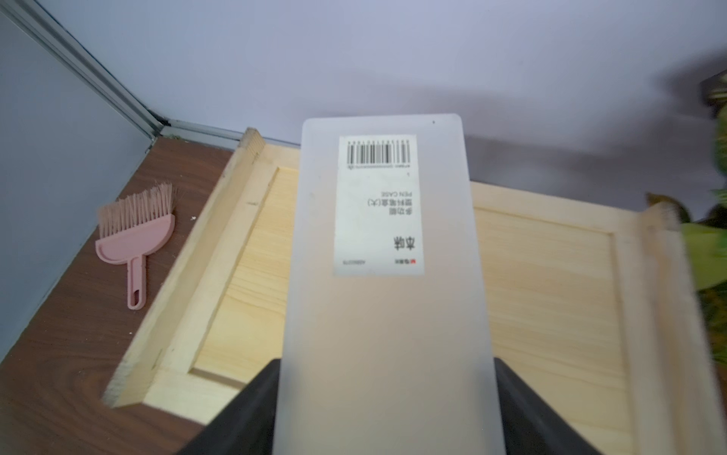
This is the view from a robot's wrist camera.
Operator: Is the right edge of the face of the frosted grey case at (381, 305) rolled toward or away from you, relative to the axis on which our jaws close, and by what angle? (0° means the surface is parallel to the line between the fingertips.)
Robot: 0 deg
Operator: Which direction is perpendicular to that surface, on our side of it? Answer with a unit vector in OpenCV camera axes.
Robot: [-0.04, -0.35, -0.94]
